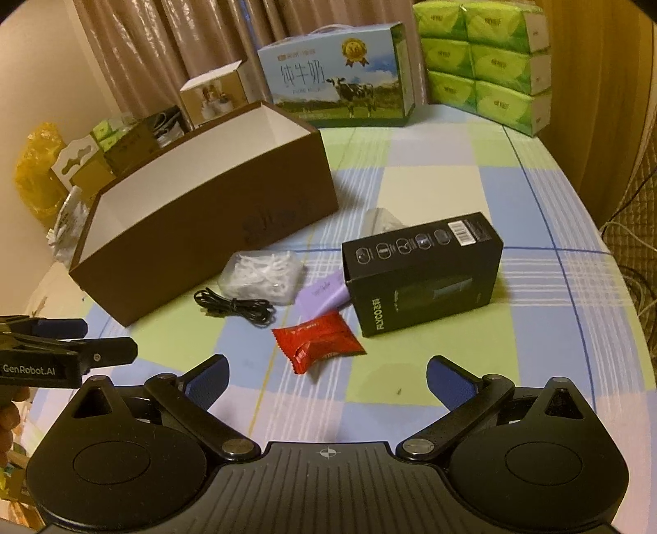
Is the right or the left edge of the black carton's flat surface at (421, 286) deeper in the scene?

right

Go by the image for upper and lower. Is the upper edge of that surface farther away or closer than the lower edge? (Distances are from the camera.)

closer

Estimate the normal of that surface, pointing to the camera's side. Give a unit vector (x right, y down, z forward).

(0.12, 0.64, -0.76)

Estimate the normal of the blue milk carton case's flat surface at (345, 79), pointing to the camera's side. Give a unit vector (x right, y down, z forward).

(-0.37, 0.74, -0.56)

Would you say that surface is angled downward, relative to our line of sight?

yes

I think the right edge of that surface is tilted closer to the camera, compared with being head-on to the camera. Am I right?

yes

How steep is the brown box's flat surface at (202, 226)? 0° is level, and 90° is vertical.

89 deg

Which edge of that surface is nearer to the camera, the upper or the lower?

upper

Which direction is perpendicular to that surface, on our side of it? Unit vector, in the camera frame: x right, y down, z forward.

(0.44, 0.60, -0.67)

